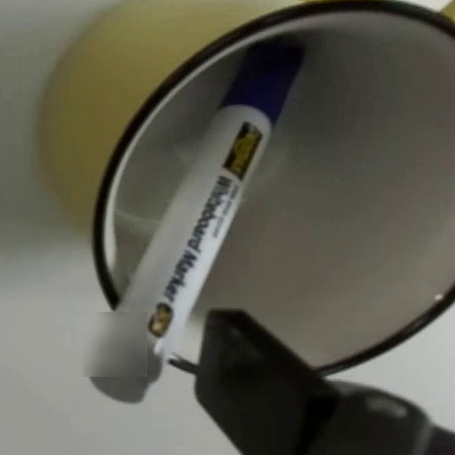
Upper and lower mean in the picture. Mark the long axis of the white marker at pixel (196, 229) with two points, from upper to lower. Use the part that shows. (287, 44) and (114, 397)
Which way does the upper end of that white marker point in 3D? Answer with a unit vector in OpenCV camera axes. [0.34, -0.80, 0.50]
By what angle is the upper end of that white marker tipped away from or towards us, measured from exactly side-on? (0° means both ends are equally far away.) 31 deg away from us
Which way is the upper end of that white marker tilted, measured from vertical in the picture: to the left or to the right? to the right
